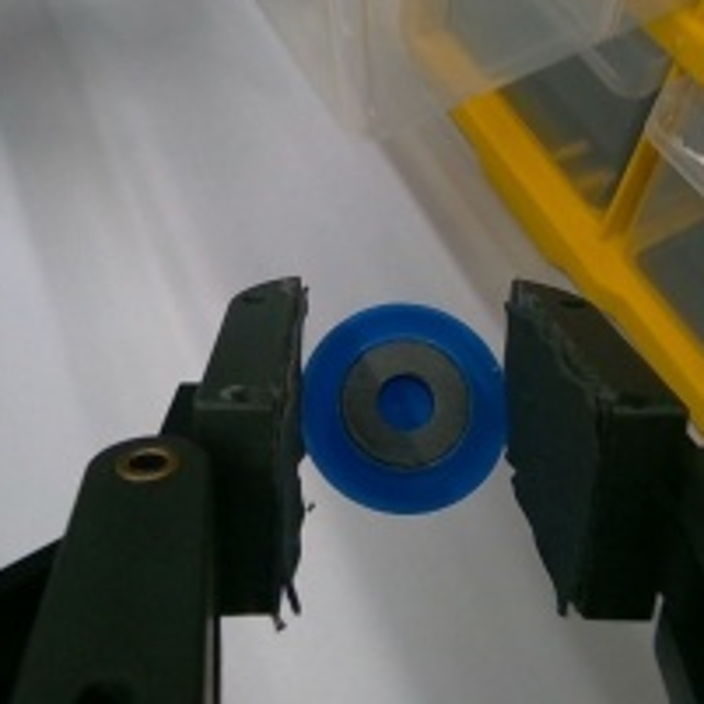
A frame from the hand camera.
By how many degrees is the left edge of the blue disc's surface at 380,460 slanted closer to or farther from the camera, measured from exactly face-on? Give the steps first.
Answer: Normal (right, down, forward): [-0.05, -0.10, -0.99]
Result: farther from the camera by 1°
